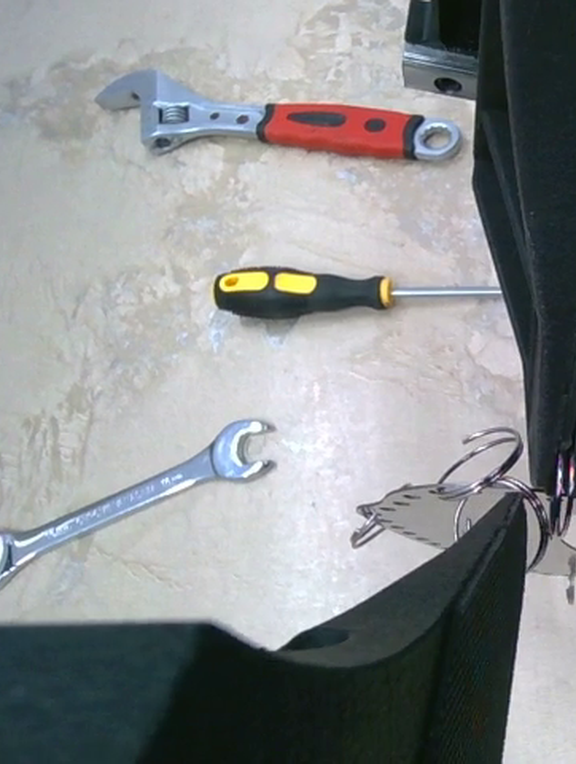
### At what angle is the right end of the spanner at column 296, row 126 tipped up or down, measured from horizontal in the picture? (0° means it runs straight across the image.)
down by 6°

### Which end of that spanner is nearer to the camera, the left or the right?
the right end

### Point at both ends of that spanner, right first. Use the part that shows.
column 460, row 142 and column 96, row 106

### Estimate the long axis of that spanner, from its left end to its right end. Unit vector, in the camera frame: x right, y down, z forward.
x=0.85, y=0.13, z=-0.51

